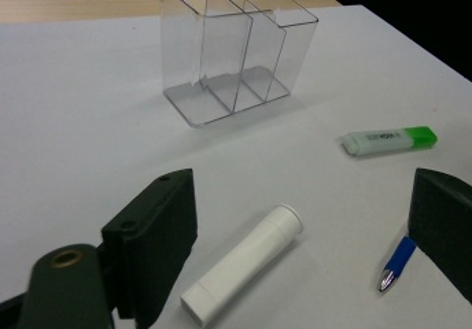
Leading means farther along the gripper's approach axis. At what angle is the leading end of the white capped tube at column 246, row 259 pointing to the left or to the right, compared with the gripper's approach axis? 41° to the right
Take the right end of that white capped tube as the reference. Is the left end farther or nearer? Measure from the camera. nearer
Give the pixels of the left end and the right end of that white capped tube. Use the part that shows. column 191, row 314 and column 295, row 211
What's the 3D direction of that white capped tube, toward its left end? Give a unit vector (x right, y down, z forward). (-0.71, 0.50, -0.50)
